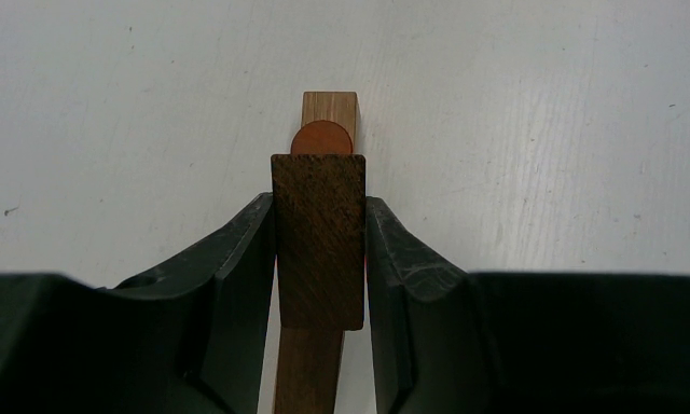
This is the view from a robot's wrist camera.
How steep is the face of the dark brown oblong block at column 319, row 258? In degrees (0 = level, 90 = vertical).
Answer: 29 degrees
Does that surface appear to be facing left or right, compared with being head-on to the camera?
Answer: left
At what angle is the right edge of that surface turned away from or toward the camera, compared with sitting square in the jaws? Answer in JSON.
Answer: {"direction": "toward", "degrees": 5}
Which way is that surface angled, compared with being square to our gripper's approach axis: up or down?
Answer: up
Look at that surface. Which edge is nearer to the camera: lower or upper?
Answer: the upper edge
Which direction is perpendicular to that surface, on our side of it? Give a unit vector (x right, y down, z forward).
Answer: x=-0.07, y=0.39, z=-0.92
